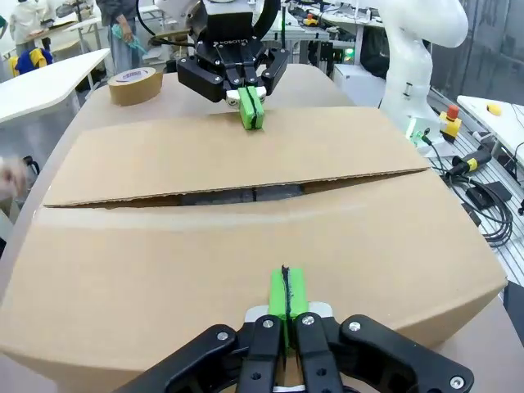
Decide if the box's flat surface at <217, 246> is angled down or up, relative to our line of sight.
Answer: up
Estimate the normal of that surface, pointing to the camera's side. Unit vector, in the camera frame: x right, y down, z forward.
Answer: (0.01, -0.71, -0.70)
